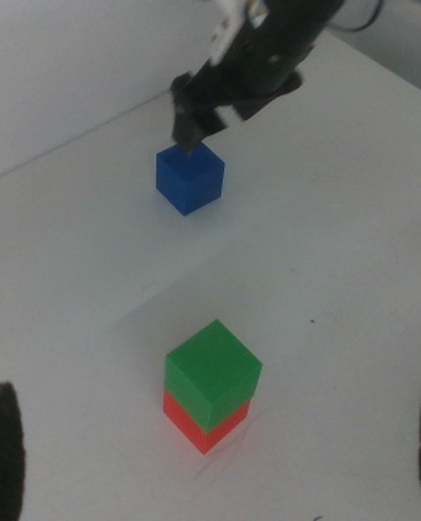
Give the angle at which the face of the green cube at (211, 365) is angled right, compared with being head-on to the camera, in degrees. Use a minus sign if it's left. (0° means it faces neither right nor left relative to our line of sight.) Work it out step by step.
Normal (right, down, forward): (0.03, -0.56, -0.82)
Result: 2
